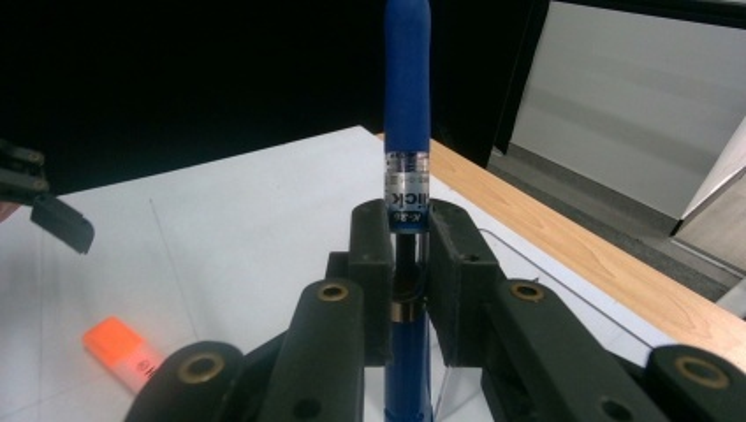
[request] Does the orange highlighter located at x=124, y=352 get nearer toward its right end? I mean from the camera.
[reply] Yes.
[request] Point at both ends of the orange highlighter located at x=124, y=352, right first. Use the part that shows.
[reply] x=151, y=379 and x=96, y=325
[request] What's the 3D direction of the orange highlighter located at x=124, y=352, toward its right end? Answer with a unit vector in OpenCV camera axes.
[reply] x=0.82, y=0.37, z=-0.43
